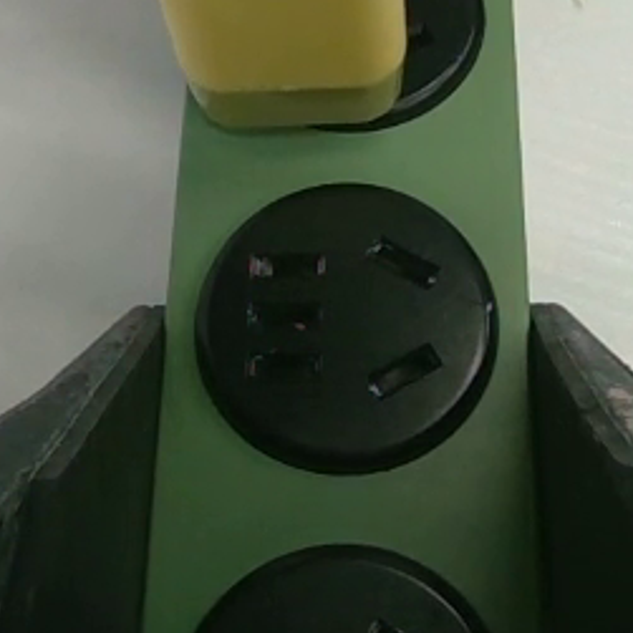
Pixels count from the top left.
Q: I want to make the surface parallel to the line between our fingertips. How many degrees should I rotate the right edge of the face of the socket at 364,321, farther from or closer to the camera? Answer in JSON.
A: {"turn": "farther", "degrees": 1}
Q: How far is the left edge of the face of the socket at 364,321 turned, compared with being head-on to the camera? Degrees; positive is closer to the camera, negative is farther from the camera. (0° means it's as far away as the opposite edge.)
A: -1
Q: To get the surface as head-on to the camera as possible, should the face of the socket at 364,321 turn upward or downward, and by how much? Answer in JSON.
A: {"turn": "down", "degrees": 20}
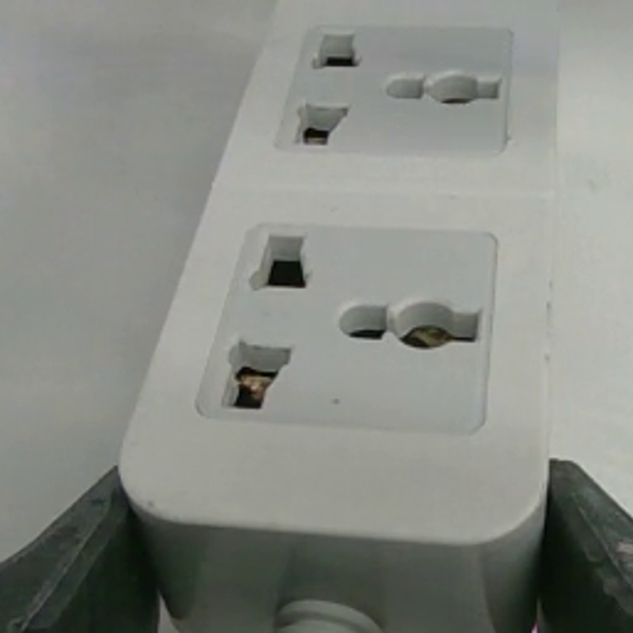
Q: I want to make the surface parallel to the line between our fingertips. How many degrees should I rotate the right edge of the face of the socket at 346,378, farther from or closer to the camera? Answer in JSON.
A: {"turn": "farther", "degrees": 4}
